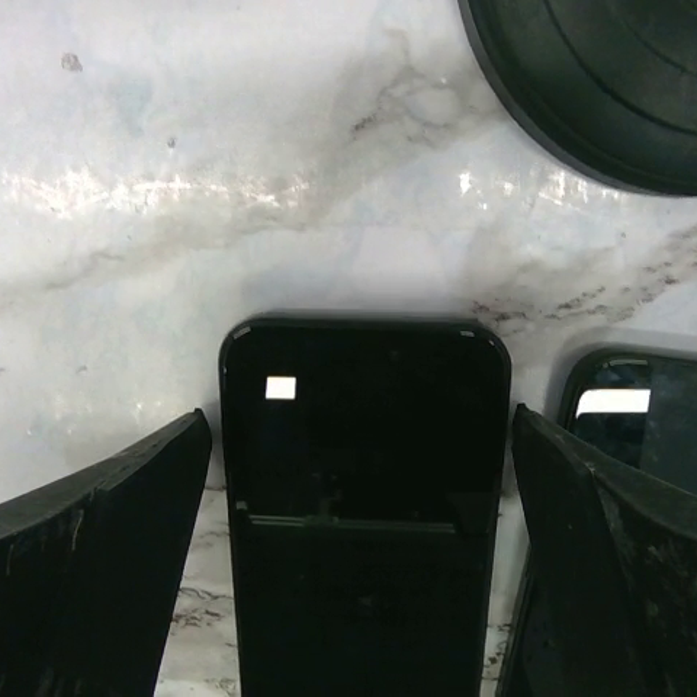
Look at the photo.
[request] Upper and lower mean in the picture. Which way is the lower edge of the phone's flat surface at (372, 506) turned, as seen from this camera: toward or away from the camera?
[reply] away from the camera
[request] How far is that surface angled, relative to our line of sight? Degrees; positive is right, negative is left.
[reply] -2
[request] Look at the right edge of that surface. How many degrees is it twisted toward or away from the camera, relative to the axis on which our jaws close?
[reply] 1° toward the camera
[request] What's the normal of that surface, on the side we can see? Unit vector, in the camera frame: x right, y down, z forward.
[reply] (-0.07, 0.28, -0.96)
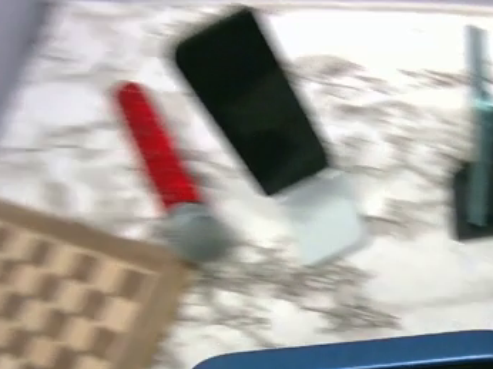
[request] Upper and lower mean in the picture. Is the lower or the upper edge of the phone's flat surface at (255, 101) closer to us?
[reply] the upper edge
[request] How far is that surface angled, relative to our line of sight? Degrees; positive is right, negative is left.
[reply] 7
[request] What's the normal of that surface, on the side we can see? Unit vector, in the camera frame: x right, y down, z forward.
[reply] (0.11, 0.60, -0.80)
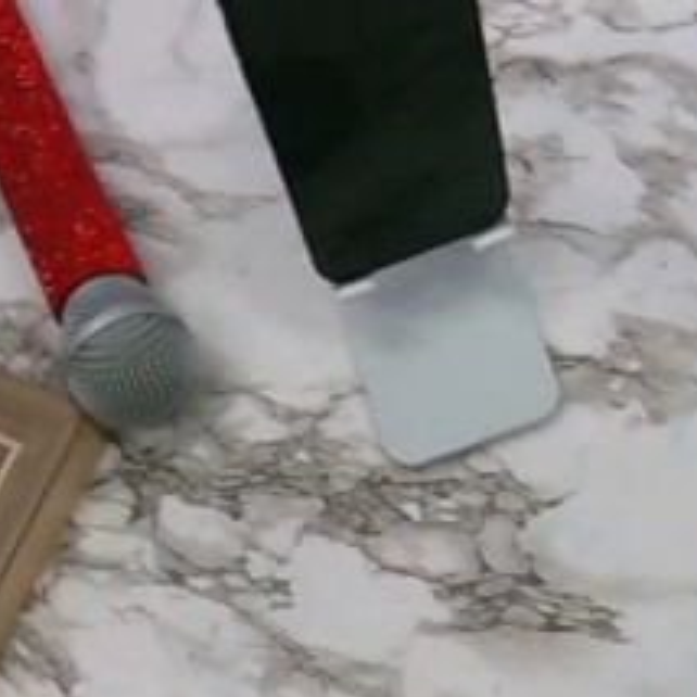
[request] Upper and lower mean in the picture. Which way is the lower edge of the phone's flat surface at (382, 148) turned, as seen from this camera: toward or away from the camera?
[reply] away from the camera
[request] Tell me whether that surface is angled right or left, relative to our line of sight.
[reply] right
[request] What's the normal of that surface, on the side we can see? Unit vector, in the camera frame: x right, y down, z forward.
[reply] (0.20, 0.69, -0.69)
